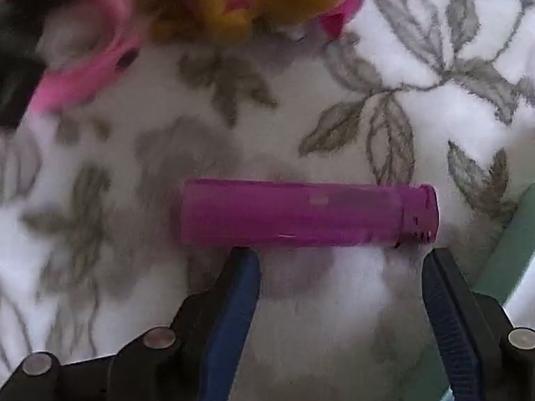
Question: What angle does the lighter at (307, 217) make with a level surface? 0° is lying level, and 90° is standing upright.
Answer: 3°

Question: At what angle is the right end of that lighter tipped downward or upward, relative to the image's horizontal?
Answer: 1° downward

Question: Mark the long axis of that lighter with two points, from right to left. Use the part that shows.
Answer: (439, 217) and (175, 211)

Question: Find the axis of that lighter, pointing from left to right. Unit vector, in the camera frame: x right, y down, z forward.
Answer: [1.00, 0.03, 0.06]

